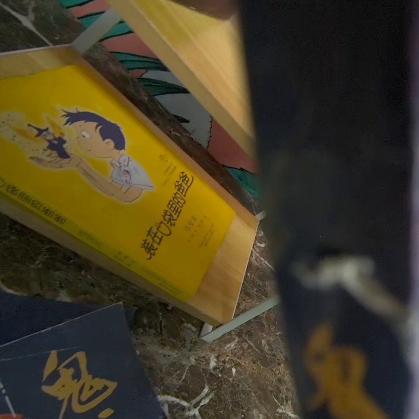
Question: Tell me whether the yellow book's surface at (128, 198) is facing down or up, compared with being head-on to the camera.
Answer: up

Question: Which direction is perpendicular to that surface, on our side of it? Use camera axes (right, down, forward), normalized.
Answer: (0.62, -0.48, -0.62)

